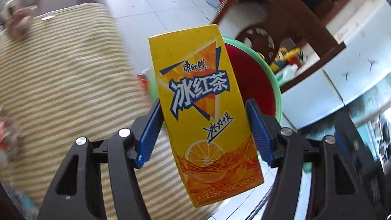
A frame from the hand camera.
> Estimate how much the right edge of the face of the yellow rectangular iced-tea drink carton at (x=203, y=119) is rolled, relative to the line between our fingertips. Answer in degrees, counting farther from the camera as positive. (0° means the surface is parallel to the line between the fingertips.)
6
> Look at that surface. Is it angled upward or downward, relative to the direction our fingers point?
up
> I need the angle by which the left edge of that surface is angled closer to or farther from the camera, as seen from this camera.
closer by 6 degrees
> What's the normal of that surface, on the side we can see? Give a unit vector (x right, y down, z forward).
(0.05, 0.02, -1.00)
